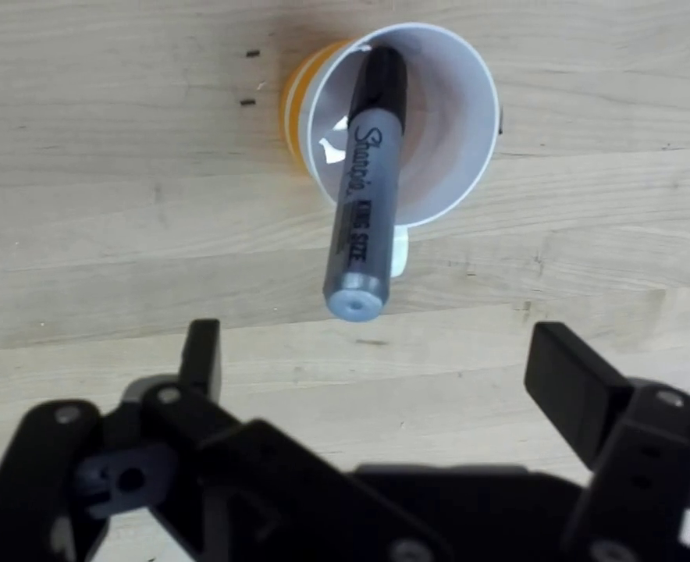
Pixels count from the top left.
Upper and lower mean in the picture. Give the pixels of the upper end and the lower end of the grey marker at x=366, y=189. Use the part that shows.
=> x=387, y=47 and x=348, y=320
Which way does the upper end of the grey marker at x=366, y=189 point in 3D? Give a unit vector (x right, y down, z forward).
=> [0.12, -0.79, 0.61]
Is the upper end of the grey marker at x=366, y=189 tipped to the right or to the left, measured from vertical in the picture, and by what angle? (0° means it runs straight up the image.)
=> 8° to the right.
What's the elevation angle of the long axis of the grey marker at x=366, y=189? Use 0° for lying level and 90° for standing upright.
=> 51°.
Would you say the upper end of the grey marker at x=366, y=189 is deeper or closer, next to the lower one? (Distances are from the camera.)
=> Deeper.
